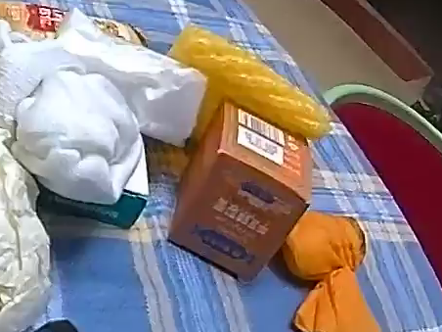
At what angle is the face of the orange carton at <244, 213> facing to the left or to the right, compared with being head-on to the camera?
left by 2°
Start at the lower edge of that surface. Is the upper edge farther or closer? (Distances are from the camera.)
closer
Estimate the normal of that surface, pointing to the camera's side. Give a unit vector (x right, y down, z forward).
(-0.04, 0.54, -0.84)
